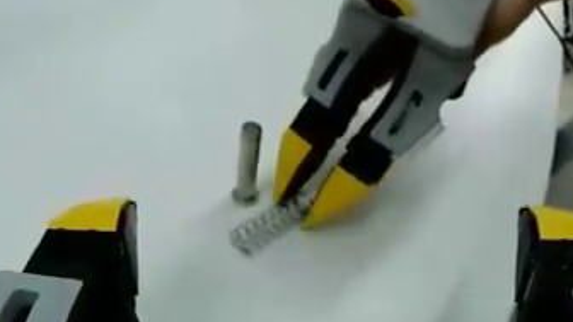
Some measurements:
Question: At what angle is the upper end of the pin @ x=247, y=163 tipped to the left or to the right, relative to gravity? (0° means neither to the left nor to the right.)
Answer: 1° right.

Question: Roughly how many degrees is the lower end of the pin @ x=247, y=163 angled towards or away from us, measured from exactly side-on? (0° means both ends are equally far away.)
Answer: 47° away.

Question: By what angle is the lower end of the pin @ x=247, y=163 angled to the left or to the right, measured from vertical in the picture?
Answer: 7° left.

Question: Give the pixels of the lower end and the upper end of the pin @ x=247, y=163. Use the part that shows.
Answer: x=243, y=205 and x=253, y=121

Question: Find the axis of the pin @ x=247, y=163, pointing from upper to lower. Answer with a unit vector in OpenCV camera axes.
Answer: [-0.15, 0.69, 0.71]

